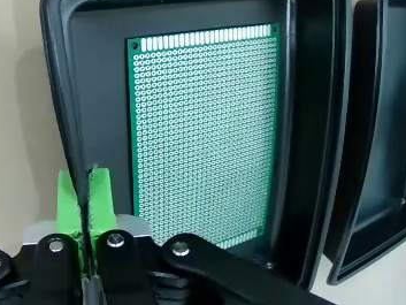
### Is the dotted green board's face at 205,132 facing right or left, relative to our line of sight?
right

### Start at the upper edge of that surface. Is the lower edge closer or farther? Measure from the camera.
farther

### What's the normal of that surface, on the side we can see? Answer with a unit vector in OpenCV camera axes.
[0.50, 0.36, -0.78]

